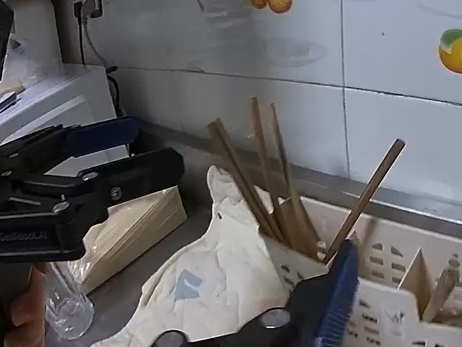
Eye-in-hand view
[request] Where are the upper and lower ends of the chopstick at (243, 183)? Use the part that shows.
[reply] (212, 121) and (277, 243)
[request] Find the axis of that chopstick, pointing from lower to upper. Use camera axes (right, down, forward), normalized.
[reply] (-0.48, -0.86, -0.20)
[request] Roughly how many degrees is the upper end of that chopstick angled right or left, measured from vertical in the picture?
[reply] 28° left
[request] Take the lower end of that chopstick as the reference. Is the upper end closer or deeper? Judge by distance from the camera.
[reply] Closer
